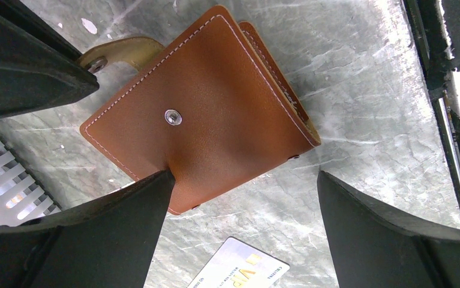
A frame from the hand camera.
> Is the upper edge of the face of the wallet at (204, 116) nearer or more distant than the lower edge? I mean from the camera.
Nearer
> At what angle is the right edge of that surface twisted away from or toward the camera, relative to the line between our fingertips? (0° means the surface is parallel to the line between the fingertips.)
Toward the camera by 7 degrees
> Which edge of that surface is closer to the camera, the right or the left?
The right edge
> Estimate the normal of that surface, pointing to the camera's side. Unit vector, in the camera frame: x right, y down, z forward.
x=-0.21, y=0.51, z=-0.84
